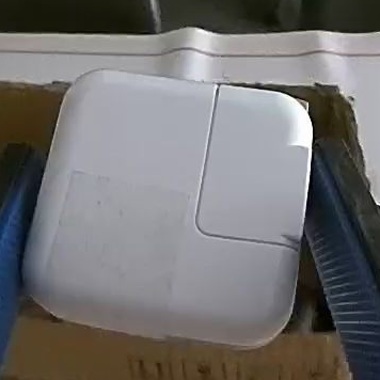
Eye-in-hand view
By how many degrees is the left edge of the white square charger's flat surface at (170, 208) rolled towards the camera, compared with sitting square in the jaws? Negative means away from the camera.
-1
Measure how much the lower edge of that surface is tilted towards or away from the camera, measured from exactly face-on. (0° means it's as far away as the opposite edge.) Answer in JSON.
{"direction": "towards", "degrees": 12}
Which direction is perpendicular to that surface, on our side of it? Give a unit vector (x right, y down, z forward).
(0.02, -0.24, -0.97)
